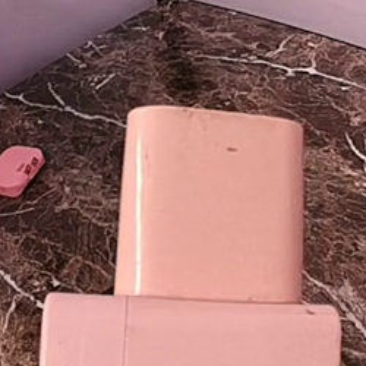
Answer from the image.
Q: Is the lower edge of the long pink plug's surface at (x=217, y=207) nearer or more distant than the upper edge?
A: Nearer
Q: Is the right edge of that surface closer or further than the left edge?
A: Further
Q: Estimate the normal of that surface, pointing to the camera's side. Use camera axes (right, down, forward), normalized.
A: (0.13, -0.25, -0.96)
